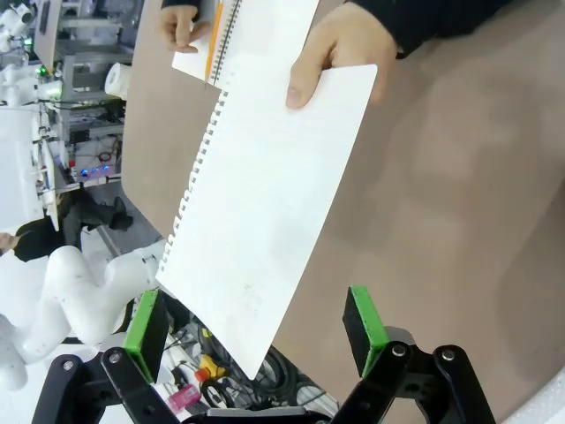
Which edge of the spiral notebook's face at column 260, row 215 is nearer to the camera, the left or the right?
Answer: the right edge
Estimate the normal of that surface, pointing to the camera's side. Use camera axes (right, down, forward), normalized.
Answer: x=-0.54, y=-0.14, z=-0.83
